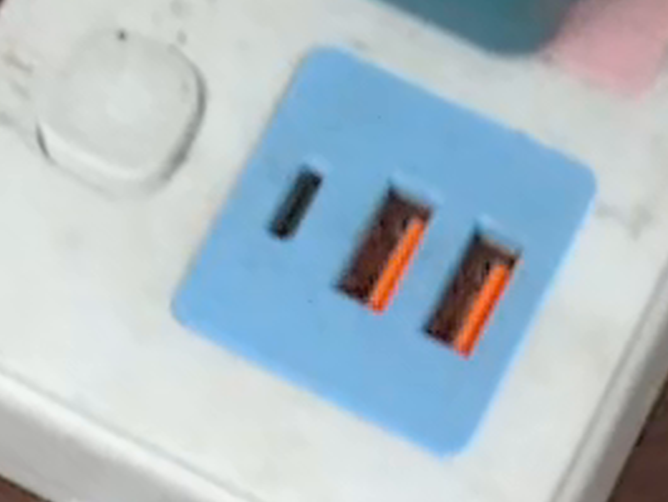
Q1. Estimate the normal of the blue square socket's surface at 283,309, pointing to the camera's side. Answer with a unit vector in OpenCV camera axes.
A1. [-0.05, -0.51, -0.86]

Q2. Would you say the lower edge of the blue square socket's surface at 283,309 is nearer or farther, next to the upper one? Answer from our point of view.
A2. Nearer.

